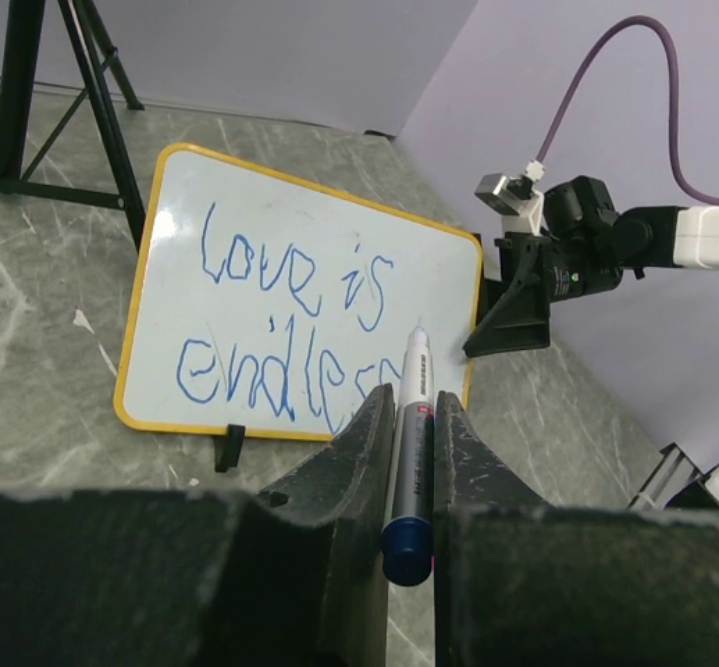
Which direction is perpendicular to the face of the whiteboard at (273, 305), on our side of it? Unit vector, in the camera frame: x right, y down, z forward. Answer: x=0.44, y=-0.02, z=-0.90
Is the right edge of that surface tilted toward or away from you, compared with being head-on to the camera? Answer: Away
